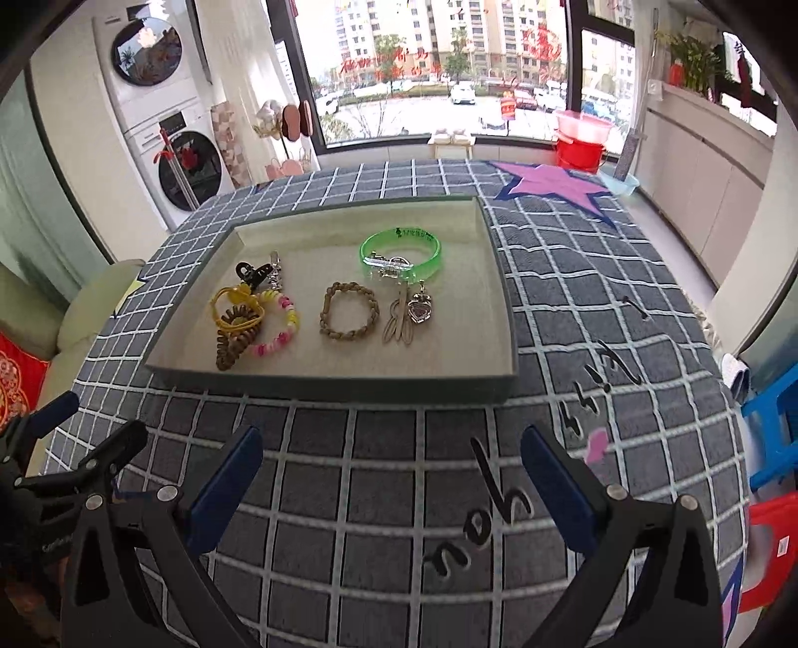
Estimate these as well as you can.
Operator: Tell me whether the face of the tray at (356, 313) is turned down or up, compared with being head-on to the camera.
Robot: up
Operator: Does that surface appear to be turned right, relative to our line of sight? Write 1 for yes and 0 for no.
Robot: 0
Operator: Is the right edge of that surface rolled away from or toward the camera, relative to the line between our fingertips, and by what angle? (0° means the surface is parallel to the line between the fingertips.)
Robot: toward by 8°
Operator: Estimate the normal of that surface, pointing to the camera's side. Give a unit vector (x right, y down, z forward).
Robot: (-0.11, -0.64, -0.76)
